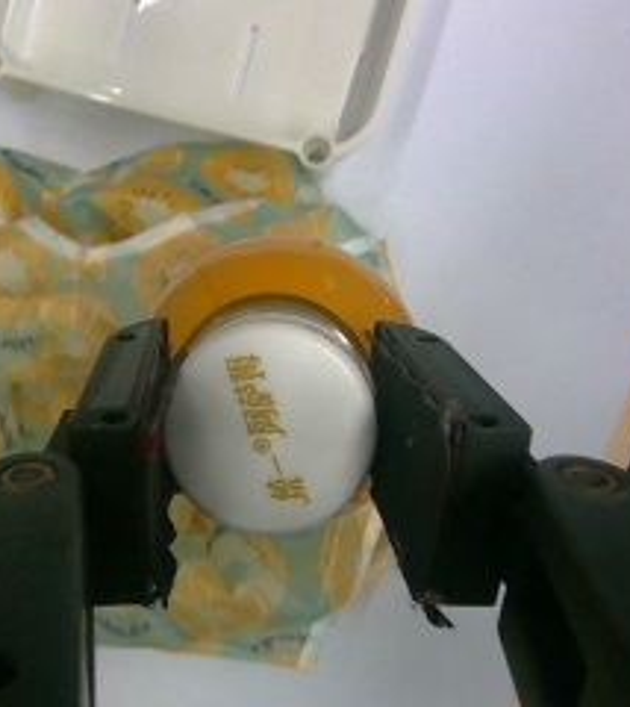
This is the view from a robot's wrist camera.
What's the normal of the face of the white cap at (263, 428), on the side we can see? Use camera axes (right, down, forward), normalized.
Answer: (0.09, 0.21, -0.97)
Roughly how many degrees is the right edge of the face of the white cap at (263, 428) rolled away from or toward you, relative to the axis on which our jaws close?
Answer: toward by 4°
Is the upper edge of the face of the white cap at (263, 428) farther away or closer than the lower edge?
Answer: closer
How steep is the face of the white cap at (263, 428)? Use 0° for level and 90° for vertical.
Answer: 8°
